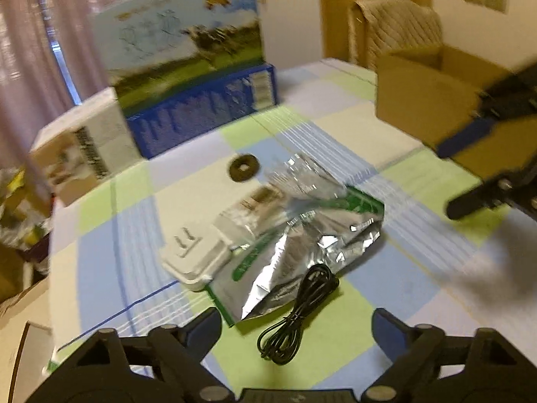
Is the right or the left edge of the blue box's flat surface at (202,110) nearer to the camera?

the left edge

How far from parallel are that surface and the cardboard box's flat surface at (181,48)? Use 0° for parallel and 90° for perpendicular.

2°

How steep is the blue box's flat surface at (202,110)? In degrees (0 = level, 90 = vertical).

88°

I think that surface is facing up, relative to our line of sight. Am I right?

nope

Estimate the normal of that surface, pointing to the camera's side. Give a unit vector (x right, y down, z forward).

x=0.45, y=0.53, z=-0.72

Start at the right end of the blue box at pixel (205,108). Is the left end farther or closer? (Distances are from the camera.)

closer

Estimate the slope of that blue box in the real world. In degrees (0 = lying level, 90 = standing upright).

1°

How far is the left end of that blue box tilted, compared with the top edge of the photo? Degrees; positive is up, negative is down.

-23

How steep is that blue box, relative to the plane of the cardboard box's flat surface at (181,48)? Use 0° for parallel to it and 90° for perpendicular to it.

1°

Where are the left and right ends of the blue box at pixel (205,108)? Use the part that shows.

(135,142) and (278,81)

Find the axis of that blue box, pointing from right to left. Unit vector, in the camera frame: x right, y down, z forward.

x=-0.87, y=0.44, z=-0.22

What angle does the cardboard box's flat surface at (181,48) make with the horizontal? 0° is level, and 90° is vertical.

90°

